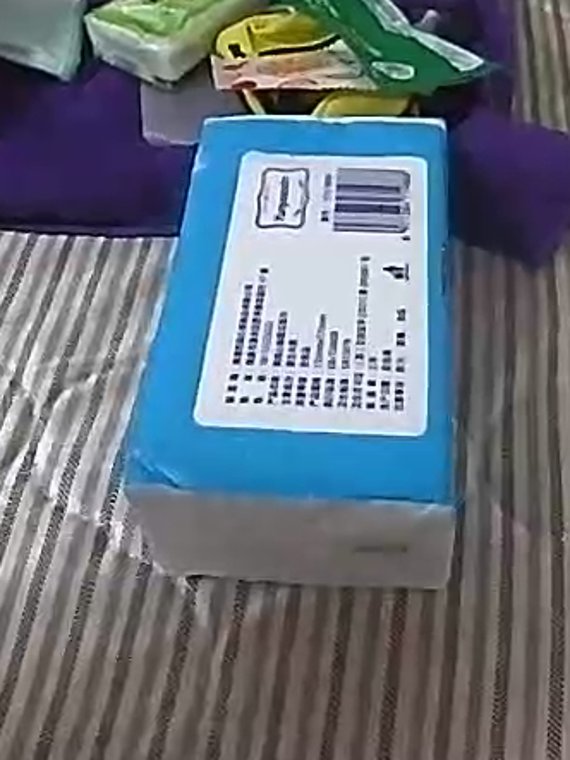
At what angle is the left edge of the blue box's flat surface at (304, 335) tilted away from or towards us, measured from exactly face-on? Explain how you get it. Normal (right, down, forward): [-0.05, -0.59, -0.81]
Result: away by 3°
